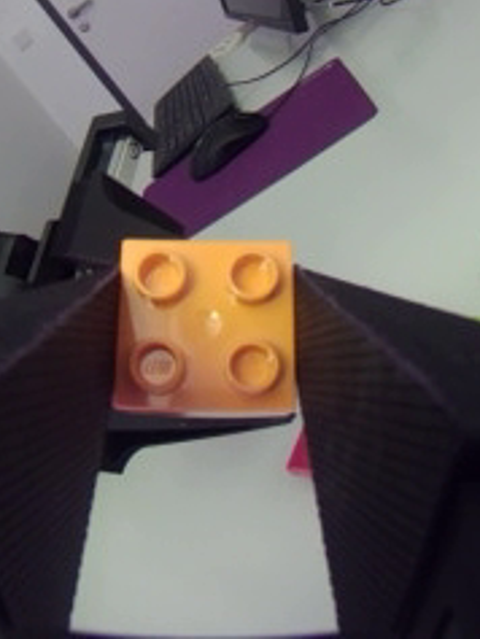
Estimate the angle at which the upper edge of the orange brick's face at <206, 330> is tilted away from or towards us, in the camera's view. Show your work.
Normal (right, down, forward): x=0.06, y=0.04, z=-1.00
Result: 3 deg towards us

